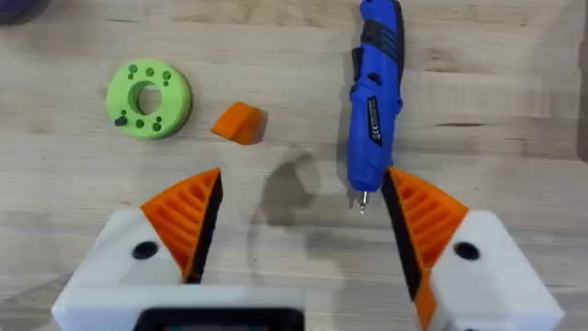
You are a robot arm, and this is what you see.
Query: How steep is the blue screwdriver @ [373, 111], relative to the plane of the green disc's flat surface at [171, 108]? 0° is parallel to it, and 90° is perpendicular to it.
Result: 3°
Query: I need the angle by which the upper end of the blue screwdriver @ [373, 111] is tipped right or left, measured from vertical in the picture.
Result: 6° right
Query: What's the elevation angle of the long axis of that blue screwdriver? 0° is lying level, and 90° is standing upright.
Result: 3°
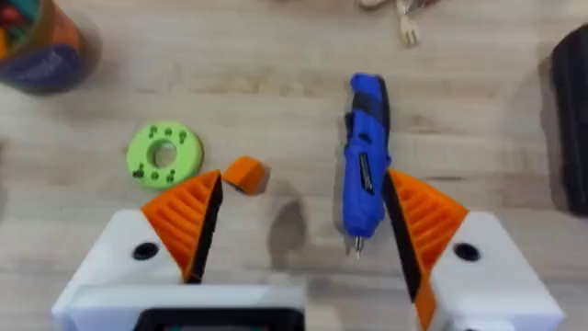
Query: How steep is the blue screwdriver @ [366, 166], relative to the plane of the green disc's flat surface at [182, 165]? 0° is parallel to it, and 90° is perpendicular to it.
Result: 3°
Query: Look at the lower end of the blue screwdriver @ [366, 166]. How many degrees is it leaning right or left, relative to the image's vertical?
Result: 4° left
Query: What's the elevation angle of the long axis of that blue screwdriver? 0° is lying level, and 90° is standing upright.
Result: 3°
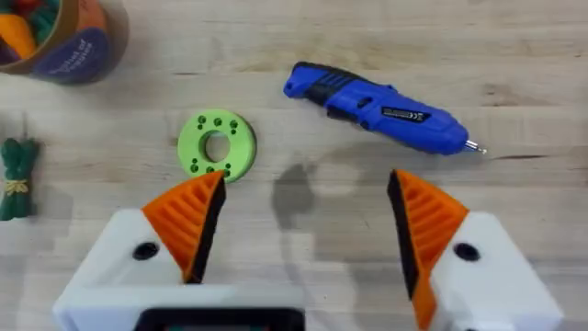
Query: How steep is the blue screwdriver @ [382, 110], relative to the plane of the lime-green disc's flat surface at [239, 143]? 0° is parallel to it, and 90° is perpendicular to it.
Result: 2°
